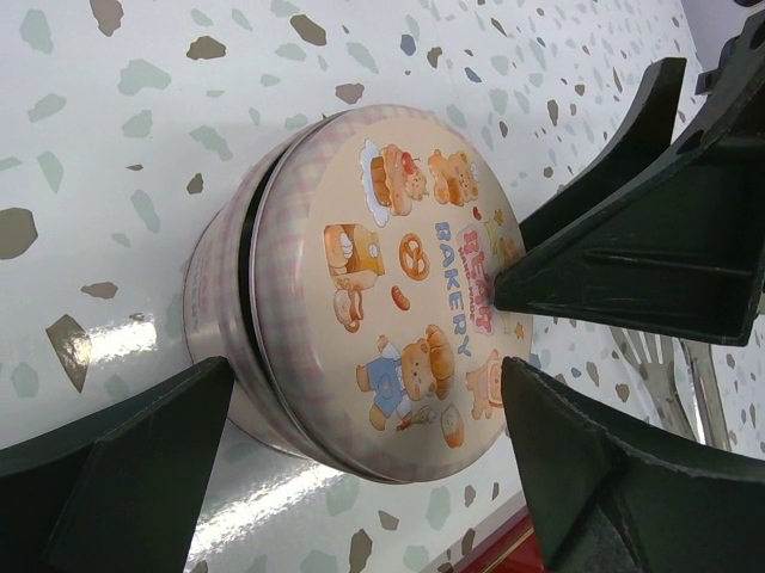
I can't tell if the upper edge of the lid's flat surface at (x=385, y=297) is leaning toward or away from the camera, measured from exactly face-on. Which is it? Away.
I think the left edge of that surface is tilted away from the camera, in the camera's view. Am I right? No.
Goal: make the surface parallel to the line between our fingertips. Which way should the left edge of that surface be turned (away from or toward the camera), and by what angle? Turn it away from the camera by 40 deg.
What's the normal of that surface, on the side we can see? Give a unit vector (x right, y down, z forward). [0.64, -0.15, -0.76]
